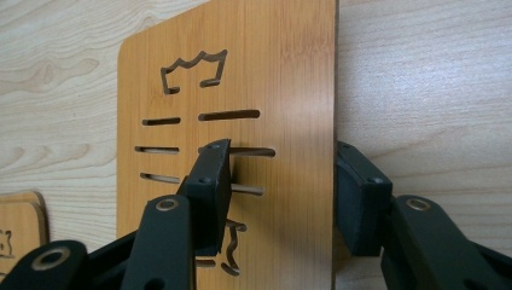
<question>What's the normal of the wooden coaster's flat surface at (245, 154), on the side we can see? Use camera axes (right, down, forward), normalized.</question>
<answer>x=-0.51, y=-0.03, z=-0.86</answer>
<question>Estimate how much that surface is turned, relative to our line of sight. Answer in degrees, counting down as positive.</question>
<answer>0</answer>
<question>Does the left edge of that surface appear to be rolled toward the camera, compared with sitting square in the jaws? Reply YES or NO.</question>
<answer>NO</answer>
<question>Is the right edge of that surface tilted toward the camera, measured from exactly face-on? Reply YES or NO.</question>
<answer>YES</answer>
